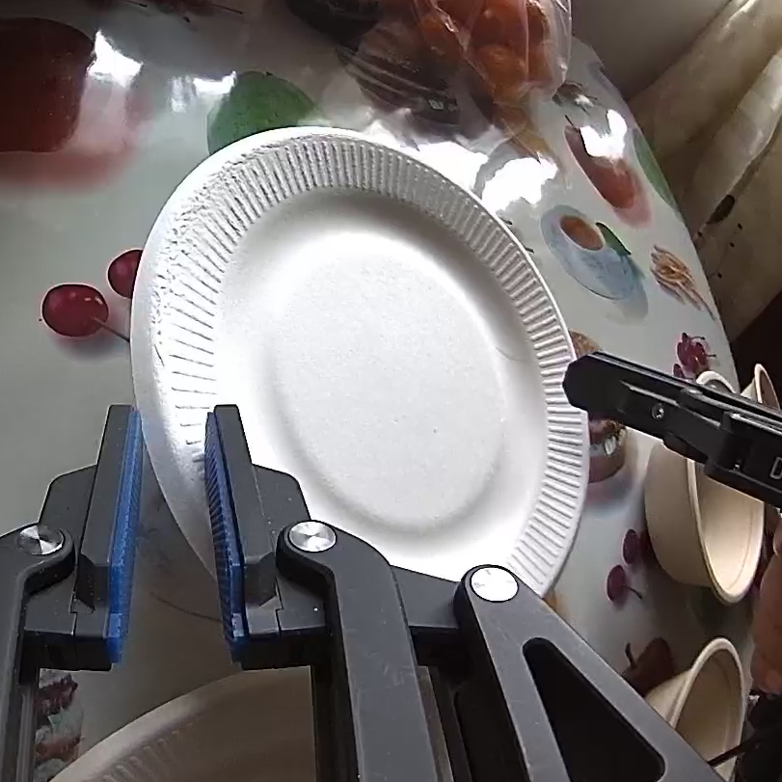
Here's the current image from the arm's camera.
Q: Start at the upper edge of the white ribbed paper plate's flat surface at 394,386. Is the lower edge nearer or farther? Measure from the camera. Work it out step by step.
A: Normal (right, down, forward): (0.59, -0.27, -0.76)
Result: nearer
